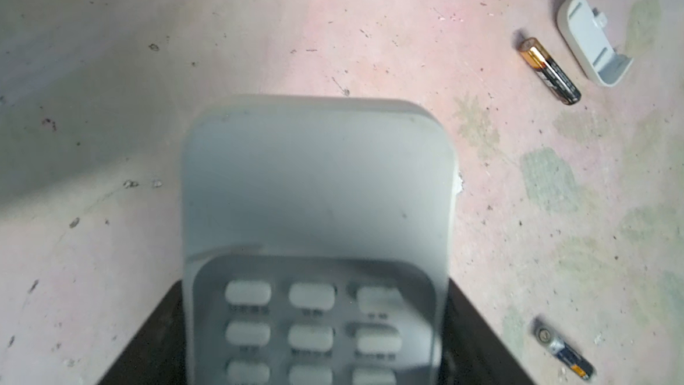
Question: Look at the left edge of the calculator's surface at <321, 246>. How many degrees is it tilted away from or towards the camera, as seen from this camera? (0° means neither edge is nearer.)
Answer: 1° towards

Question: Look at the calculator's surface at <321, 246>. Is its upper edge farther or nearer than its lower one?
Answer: Nearer

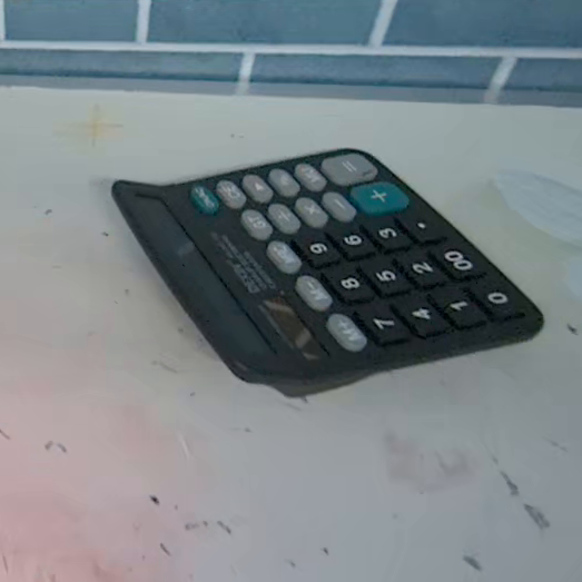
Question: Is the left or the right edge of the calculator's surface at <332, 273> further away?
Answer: Right

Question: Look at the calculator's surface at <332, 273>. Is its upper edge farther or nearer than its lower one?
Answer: Farther

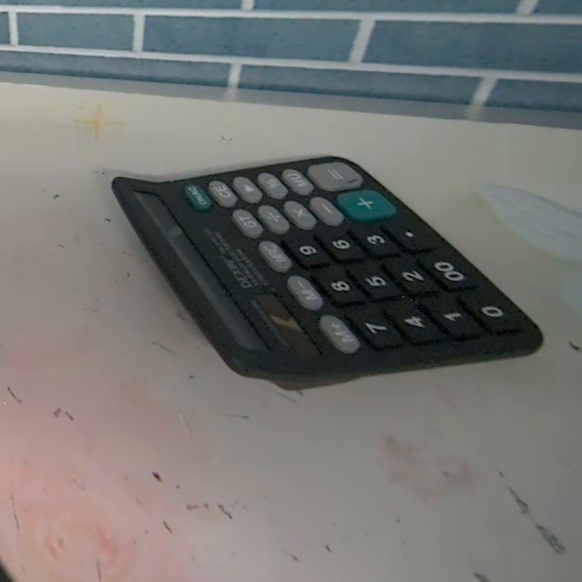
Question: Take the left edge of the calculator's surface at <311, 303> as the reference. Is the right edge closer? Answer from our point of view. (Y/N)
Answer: N

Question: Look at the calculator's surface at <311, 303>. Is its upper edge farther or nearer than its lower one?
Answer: Farther

